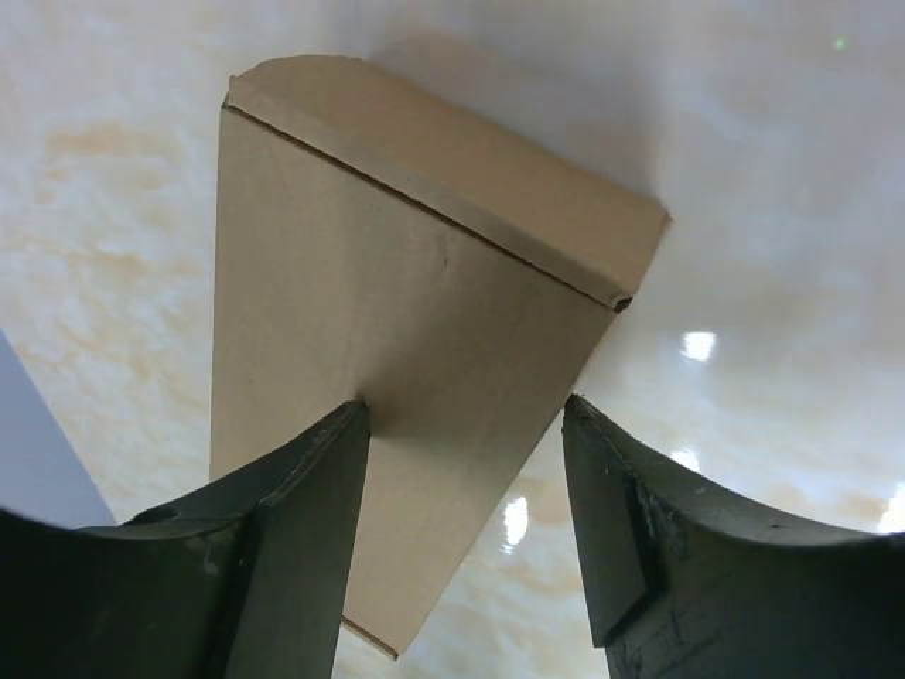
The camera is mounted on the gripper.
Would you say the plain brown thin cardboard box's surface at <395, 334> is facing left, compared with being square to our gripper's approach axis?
yes
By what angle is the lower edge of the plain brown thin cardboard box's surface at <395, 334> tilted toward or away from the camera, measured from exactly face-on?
away from the camera by 33°
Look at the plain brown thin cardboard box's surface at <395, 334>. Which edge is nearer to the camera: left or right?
the right edge
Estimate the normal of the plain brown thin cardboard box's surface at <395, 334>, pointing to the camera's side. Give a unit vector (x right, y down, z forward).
[-0.38, 0.49, -0.79]
